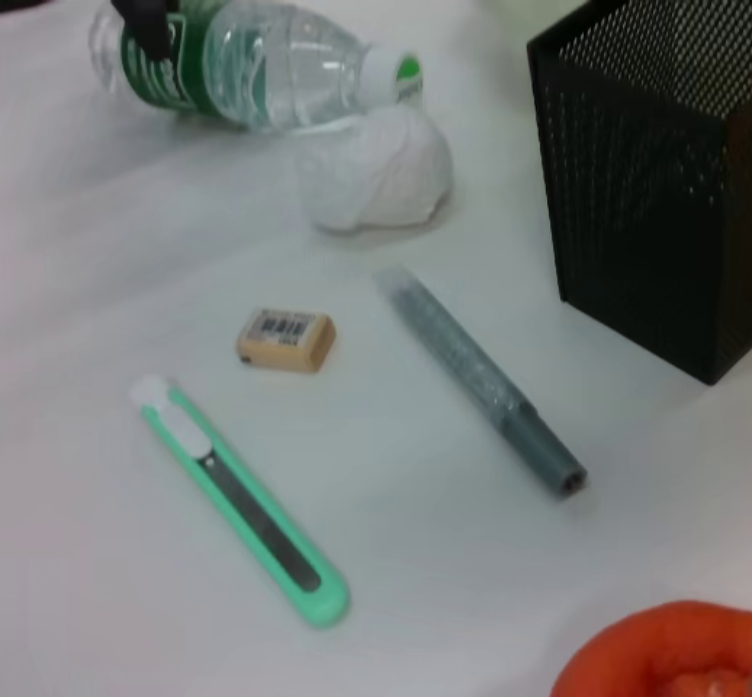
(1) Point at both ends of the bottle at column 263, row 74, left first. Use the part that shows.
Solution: column 92, row 75 and column 421, row 72
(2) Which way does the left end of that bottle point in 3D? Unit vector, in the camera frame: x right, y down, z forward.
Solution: (-0.94, -0.06, 0.34)
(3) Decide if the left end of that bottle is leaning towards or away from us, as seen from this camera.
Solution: away
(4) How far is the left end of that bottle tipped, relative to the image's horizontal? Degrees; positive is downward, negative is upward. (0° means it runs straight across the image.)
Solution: 1
